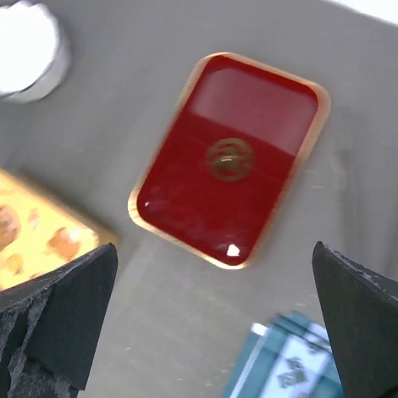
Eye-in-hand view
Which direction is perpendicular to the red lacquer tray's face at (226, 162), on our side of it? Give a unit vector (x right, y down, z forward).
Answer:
[-0.24, -0.16, -0.96]
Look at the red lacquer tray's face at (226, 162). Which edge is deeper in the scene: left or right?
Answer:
left
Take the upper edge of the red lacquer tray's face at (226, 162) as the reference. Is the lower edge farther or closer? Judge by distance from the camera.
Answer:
closer
